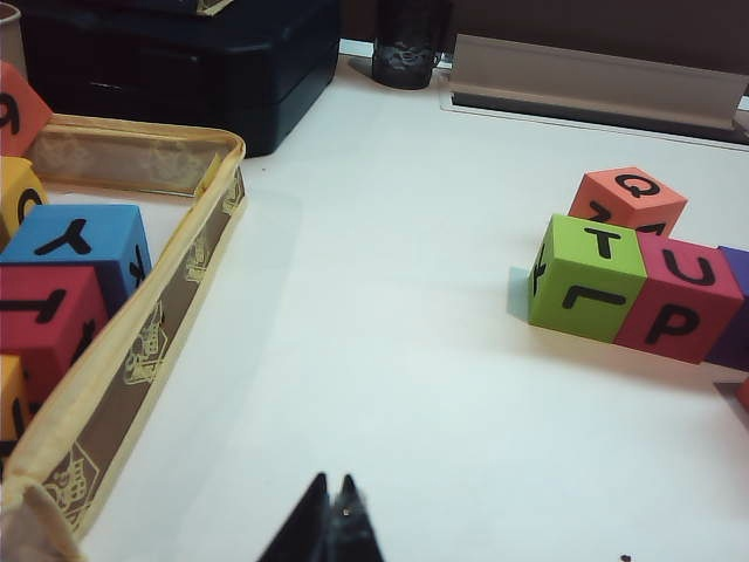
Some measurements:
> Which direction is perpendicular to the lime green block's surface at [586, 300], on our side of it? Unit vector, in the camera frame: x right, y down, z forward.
(-0.22, 0.57, -0.79)
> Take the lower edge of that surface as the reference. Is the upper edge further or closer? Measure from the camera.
Closer.
